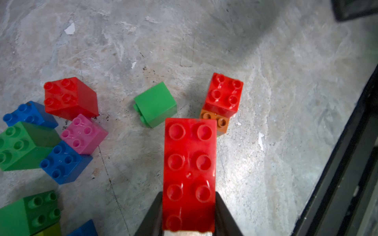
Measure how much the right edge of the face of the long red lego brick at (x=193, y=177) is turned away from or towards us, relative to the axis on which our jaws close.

away from us by 1°

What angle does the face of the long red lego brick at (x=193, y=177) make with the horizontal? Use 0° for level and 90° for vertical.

10°

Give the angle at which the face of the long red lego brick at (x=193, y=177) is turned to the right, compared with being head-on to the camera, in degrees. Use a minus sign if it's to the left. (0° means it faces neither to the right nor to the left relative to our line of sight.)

3

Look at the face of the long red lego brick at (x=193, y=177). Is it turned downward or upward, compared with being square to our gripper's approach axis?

upward

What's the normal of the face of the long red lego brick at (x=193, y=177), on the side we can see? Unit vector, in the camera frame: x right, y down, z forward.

x=0.03, y=-0.10, z=-0.99

